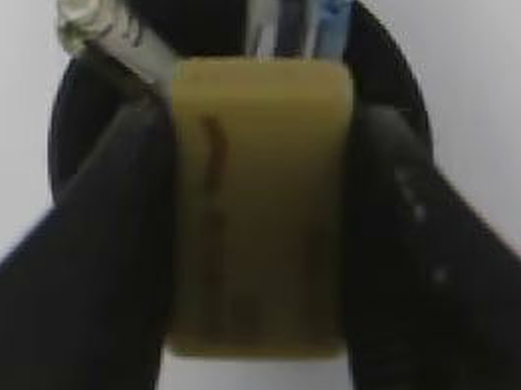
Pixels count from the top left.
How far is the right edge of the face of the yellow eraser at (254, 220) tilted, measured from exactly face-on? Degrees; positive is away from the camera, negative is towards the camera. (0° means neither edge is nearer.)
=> 1
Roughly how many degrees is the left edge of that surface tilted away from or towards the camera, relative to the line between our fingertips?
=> 0°
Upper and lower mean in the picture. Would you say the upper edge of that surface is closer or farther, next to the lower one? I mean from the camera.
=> closer
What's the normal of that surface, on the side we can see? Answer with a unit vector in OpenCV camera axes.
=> x=0.02, y=0.26, z=-0.96
